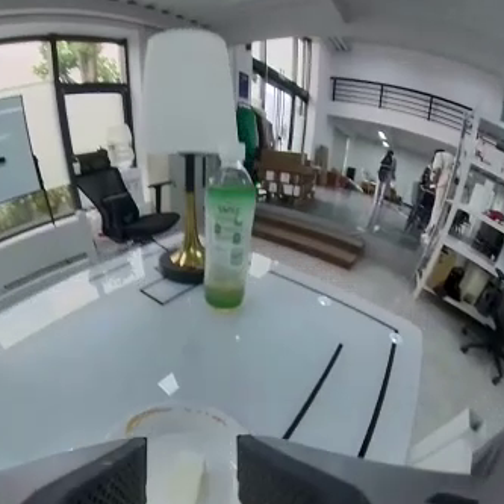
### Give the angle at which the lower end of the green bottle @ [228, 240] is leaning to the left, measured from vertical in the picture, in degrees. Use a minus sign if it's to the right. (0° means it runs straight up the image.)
4

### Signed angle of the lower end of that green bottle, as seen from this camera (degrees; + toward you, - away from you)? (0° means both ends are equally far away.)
-23

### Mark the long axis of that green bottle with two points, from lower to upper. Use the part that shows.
[222, 308] and [233, 167]

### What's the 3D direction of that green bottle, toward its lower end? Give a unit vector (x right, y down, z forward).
[-0.13, 0.91, 0.39]

